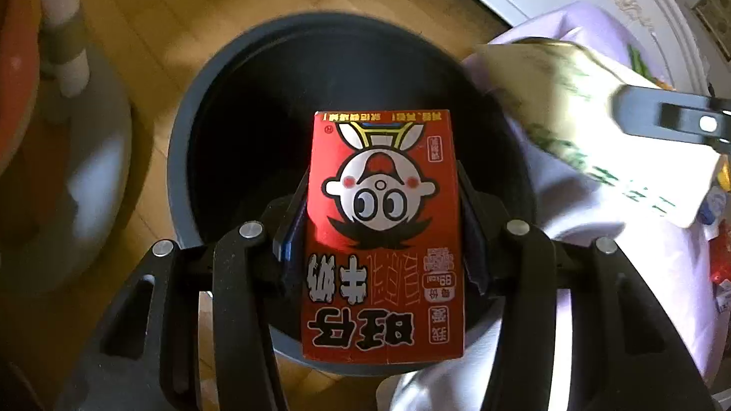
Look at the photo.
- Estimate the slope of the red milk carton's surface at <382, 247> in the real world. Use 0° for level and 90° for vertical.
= 24°
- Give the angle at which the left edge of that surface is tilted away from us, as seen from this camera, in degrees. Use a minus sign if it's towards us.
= 0
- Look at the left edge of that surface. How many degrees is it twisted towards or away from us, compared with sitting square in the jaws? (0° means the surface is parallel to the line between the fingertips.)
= 1° away
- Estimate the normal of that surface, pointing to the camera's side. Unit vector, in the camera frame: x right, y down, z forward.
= [-0.05, -0.16, -0.99]
